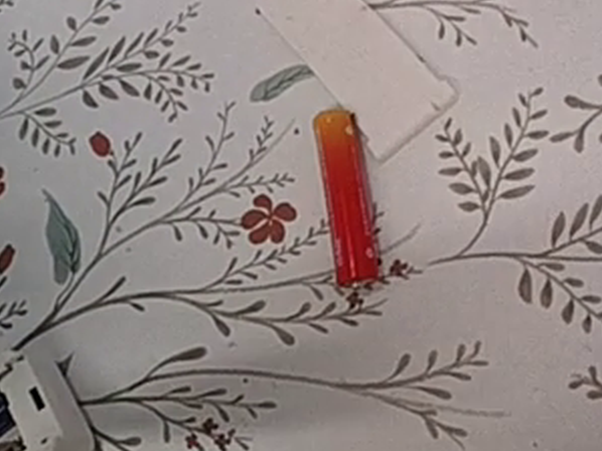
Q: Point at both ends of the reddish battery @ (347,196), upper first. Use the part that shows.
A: (331,110) and (359,283)
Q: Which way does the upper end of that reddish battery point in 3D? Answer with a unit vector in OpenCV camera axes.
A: (-0.13, -0.95, 0.29)
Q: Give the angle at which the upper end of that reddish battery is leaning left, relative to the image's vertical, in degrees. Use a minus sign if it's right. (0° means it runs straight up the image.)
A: 9
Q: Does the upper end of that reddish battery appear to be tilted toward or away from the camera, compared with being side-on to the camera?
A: away
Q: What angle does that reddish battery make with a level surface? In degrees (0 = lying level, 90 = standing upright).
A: 0°
